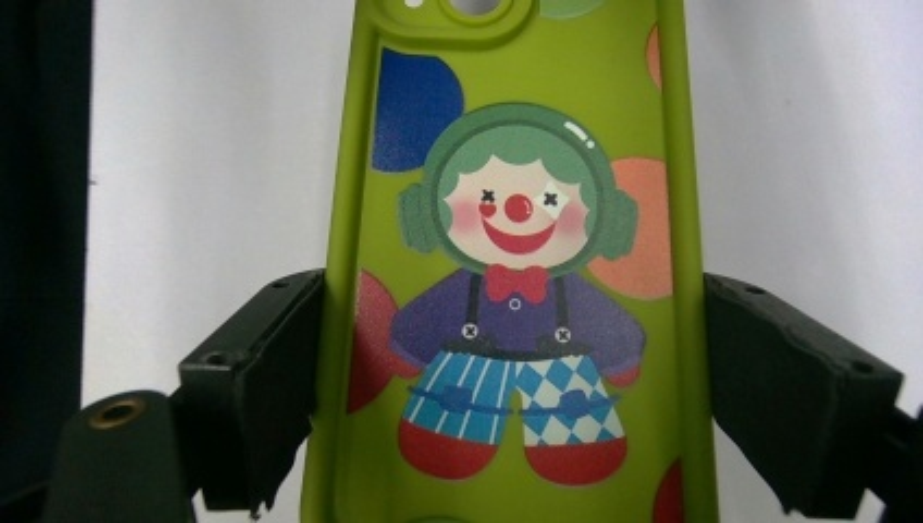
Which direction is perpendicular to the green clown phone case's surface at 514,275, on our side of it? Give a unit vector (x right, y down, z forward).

x=-0.03, y=-0.20, z=-0.98

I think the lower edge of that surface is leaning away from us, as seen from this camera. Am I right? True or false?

False

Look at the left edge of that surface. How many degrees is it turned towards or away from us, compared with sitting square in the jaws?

2 deg away

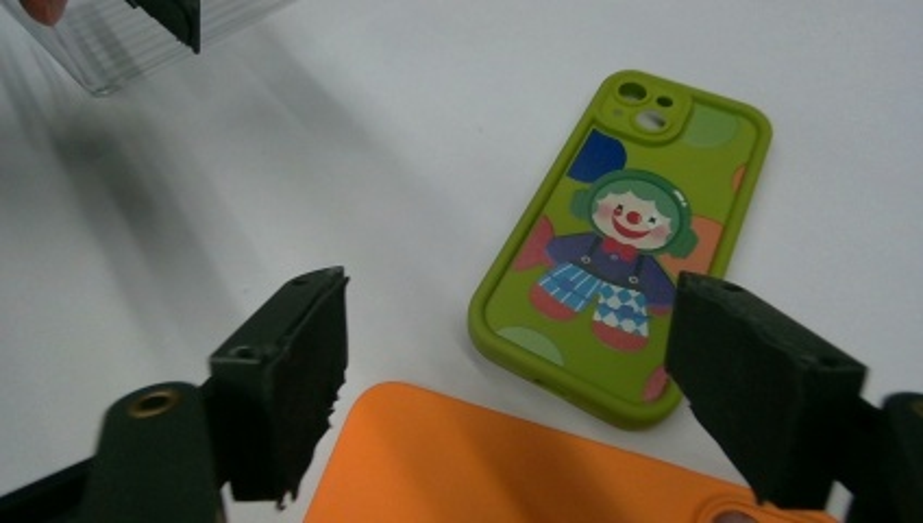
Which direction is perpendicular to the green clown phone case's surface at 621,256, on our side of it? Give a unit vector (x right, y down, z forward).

x=-0.07, y=-0.48, z=-0.87

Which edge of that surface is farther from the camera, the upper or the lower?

Upper

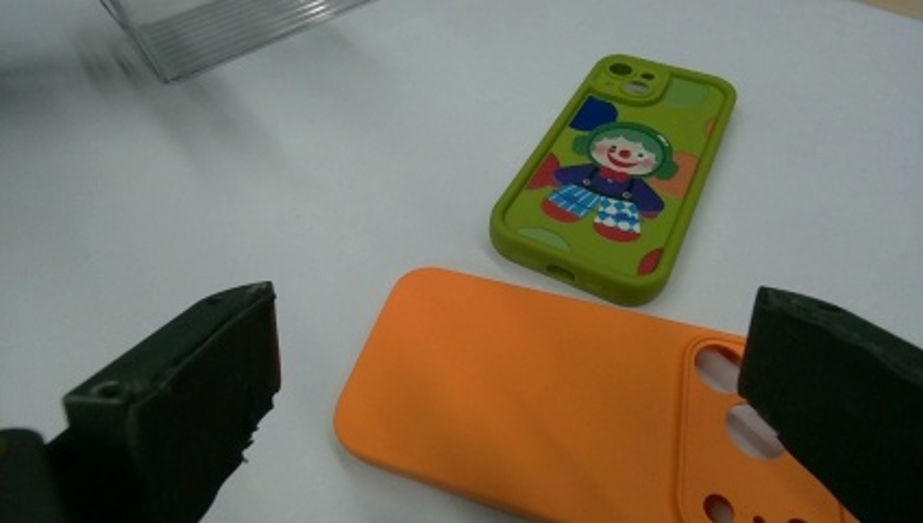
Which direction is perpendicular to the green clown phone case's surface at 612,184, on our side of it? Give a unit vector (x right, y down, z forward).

x=-0.07, y=-0.60, z=-0.80

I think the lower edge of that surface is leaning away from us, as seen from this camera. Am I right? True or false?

False

